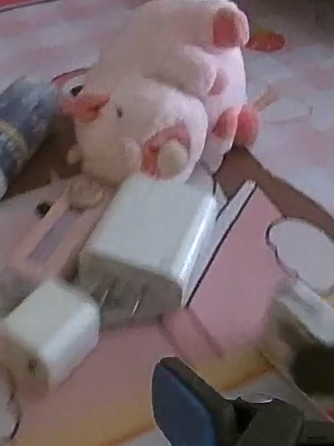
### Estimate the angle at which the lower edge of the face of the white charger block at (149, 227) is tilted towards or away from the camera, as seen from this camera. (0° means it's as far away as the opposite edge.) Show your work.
Normal (right, down, forward): [0.11, -0.69, -0.71]
Result: towards the camera by 44°

